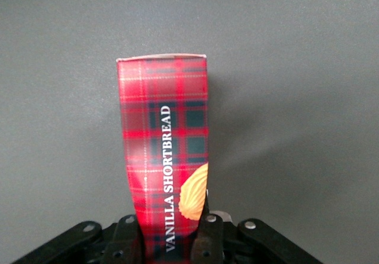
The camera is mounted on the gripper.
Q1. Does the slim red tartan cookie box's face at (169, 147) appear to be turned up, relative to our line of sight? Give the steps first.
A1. Normal (right, down, forward): [0.01, 0.18, -0.98]
Result: No

